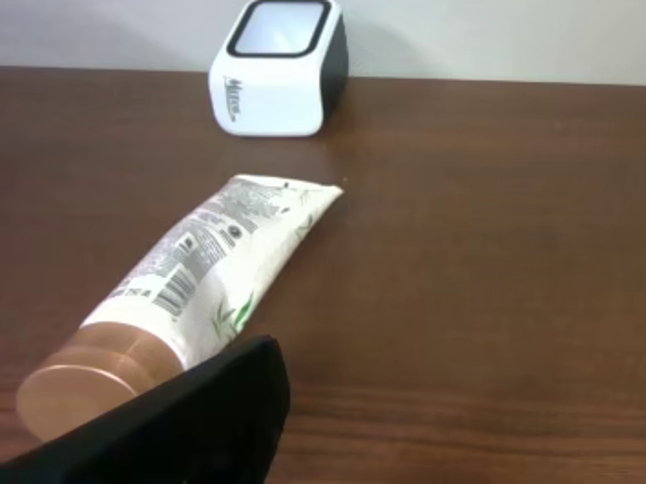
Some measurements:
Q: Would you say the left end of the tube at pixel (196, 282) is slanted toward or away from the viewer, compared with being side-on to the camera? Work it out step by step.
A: Ends: left (38, 436); right (313, 166)
Axis, right to left (right, down, forward): (-0.30, 0.46, -0.84)
Result: toward the viewer
